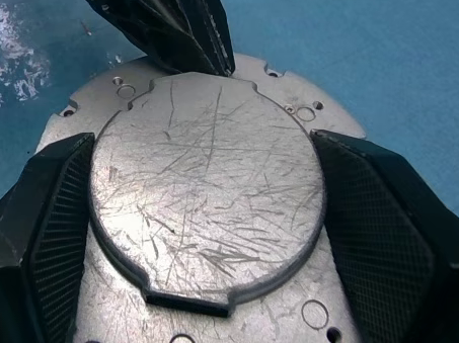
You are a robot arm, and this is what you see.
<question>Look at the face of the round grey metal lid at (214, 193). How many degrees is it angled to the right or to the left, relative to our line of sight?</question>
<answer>To the right by 5 degrees.</answer>
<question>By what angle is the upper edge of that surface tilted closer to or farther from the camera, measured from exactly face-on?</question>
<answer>Farther from the camera by 28 degrees.</answer>
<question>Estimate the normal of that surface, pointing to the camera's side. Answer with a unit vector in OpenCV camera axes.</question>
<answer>x=0.10, y=-0.51, z=-0.85</answer>
